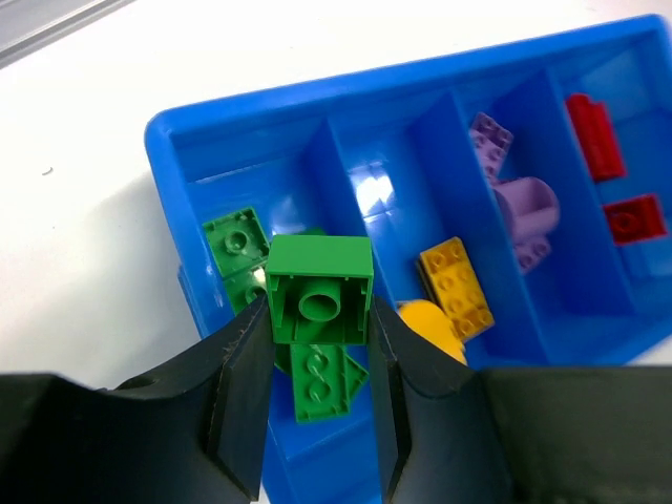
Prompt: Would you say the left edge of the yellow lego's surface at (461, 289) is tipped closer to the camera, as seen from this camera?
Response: Yes

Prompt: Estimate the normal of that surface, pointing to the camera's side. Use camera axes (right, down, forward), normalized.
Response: x=0.23, y=-0.12, z=-0.96

